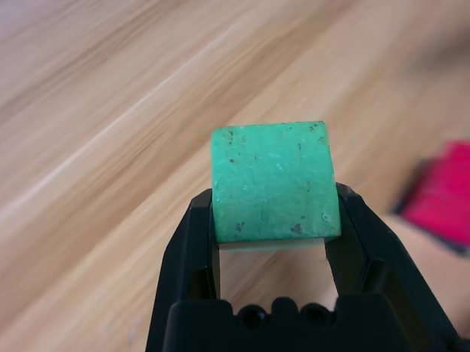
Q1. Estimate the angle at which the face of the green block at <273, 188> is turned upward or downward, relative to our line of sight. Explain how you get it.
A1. Normal (right, down, forward): (-0.09, -0.34, -0.94)
Result: 17 degrees upward

